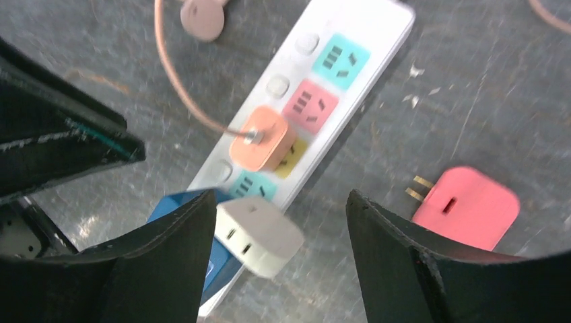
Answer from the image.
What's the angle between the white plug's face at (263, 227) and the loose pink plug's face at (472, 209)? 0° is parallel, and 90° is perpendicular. 84°
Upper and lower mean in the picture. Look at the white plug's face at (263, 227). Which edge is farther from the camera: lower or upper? upper
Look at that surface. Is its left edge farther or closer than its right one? closer
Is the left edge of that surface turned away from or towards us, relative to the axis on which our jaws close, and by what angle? towards by 35°
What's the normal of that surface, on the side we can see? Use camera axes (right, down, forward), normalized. (0.58, -0.79, -0.20)
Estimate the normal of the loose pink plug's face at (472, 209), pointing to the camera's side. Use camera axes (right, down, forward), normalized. (-0.22, -0.05, -0.97)
